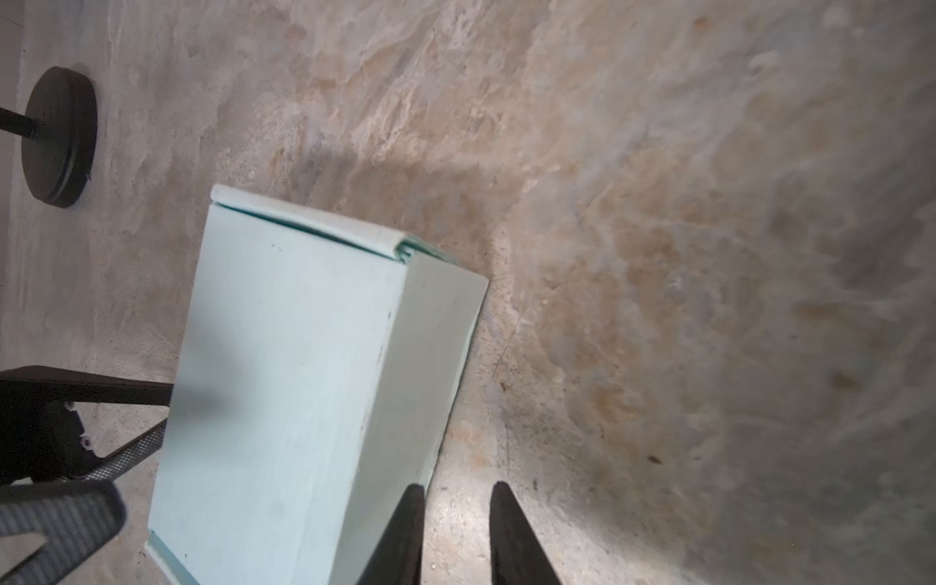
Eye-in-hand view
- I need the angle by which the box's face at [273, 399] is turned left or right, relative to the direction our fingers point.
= 30° left
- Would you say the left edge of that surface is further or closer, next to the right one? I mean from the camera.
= further
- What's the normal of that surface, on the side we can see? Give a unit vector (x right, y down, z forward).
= [-0.40, -0.10, -0.91]
